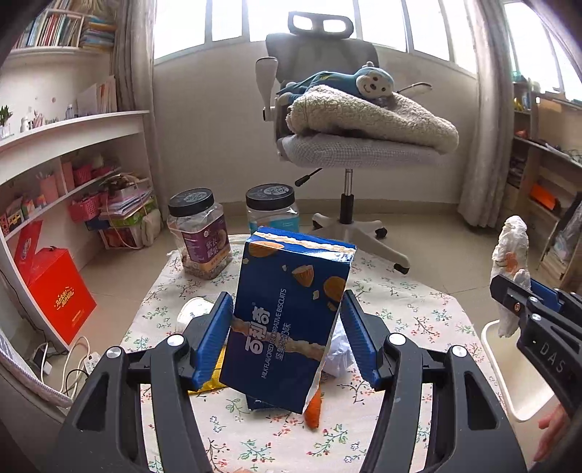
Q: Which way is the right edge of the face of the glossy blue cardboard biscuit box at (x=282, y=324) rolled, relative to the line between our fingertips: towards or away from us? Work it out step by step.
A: Normal (right, down, forward): (-0.22, -0.07, -0.97)
Line between the fingertips: (1.00, 0.01, 0.03)
Result: towards us
